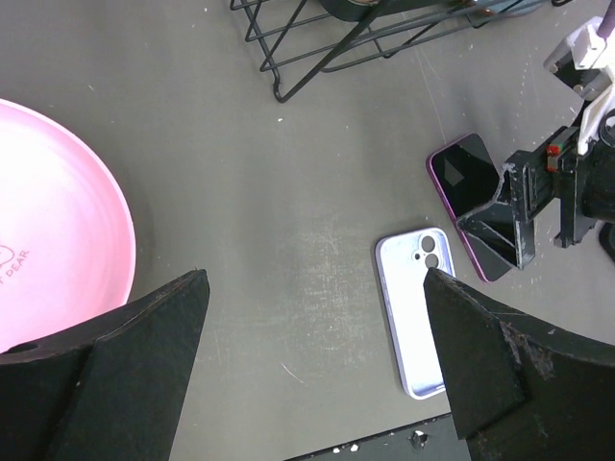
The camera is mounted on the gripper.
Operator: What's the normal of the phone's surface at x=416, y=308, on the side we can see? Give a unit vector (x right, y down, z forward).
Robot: x=0.35, y=-0.06, z=-0.93
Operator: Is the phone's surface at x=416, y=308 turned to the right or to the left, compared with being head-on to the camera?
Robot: to the right
